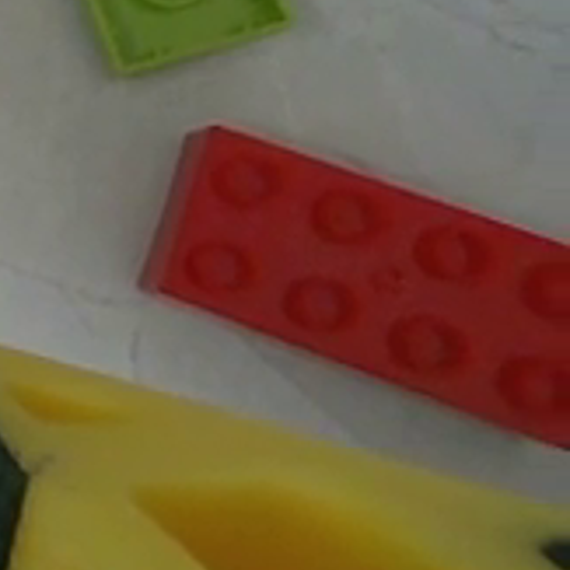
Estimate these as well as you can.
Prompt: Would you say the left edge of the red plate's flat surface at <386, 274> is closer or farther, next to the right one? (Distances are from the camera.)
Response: closer

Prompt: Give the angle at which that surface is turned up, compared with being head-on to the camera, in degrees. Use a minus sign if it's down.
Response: 2

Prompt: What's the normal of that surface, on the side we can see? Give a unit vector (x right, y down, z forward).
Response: [0.26, -0.02, -0.97]

